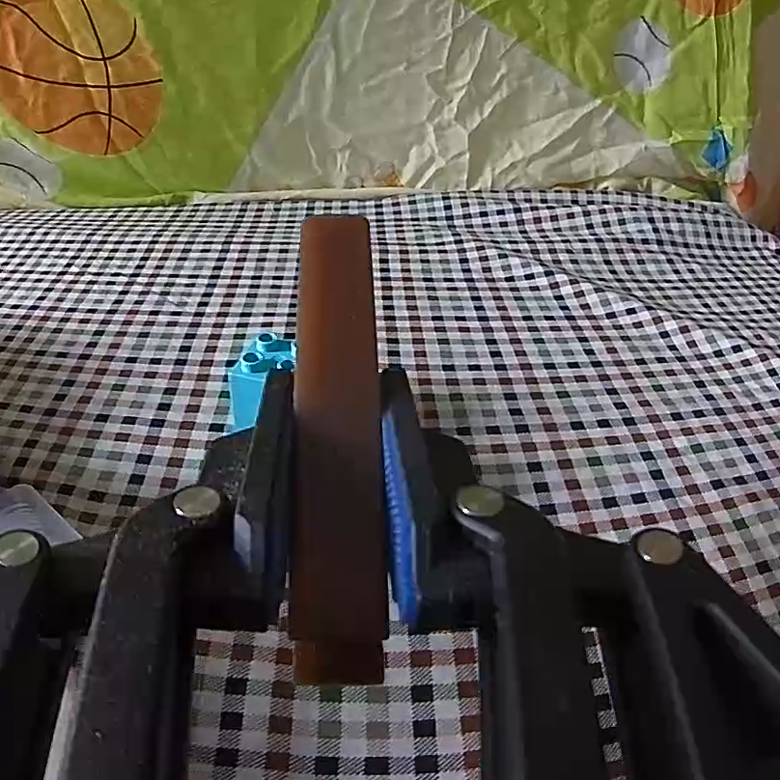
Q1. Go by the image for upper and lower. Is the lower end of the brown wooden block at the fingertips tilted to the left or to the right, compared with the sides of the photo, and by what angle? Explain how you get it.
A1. Ends: lower (336,685); upper (339,215)
Result: 0 degrees.

